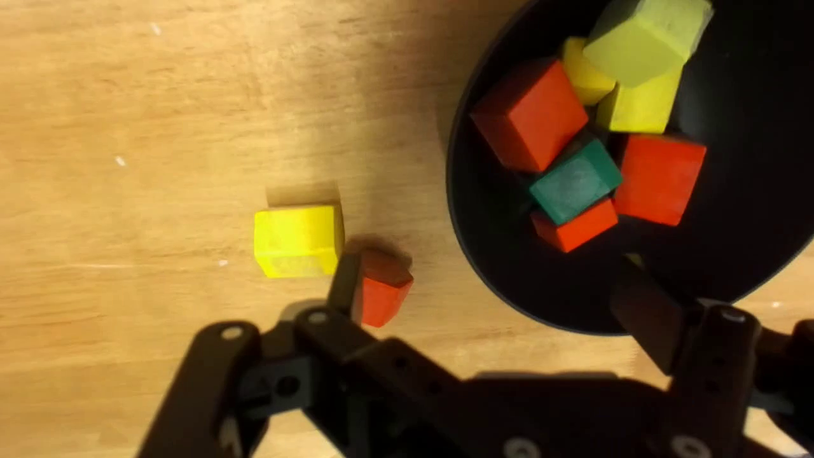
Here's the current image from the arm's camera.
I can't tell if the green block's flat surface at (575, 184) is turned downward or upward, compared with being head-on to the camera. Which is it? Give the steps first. Normal (right, down, forward): x=0.01, y=0.43, z=-0.90
Result: downward
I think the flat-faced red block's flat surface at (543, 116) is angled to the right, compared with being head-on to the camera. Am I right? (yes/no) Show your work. Normal (right, down, forward): x=0.46, y=0.25, z=-0.85
Result: yes
